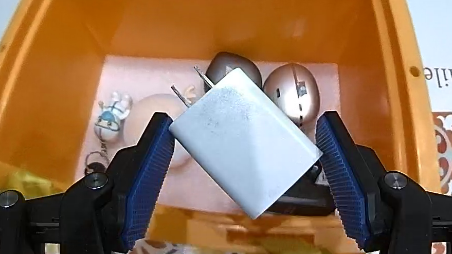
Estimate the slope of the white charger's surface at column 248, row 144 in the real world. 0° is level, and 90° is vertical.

12°

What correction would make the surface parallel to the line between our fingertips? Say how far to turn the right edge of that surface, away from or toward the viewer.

Turn it 2° away from the viewer

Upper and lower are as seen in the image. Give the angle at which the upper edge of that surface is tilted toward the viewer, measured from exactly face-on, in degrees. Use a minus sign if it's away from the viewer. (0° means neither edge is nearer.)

-3

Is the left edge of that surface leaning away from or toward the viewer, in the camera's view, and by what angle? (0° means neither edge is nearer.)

2° away

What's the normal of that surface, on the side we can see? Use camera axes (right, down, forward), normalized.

(-0.09, -0.11, -0.99)

